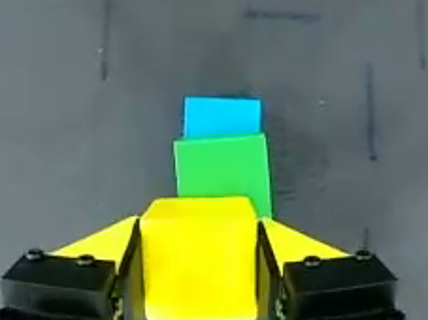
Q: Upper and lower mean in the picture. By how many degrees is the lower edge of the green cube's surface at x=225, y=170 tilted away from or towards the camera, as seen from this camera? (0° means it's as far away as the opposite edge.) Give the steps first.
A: Normal (right, down, forward): (-0.01, 0.10, -0.99)
Result: away by 7°
